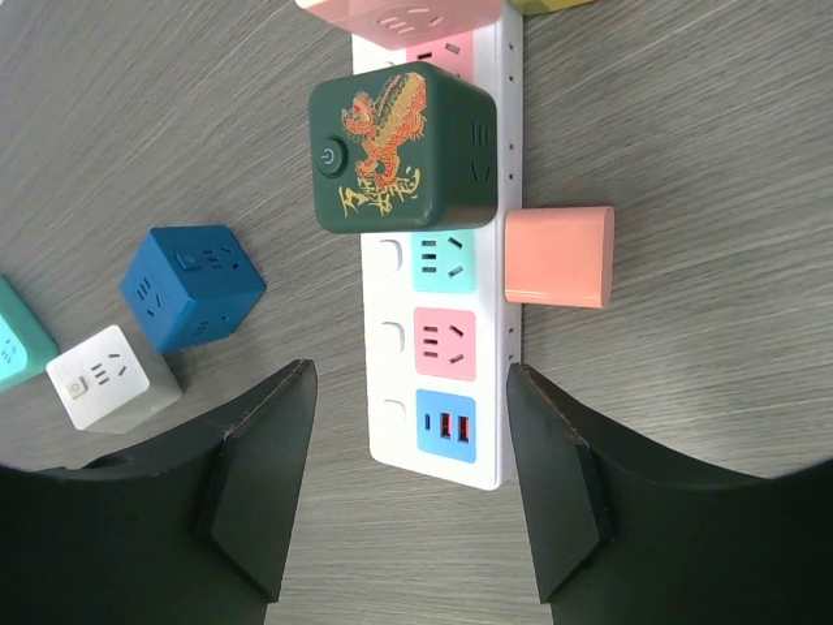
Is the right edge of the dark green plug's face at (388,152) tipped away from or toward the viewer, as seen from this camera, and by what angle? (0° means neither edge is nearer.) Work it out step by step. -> Normal (right, down, forward): x=-0.50, y=0.17, z=-0.85
Result: 33 degrees toward
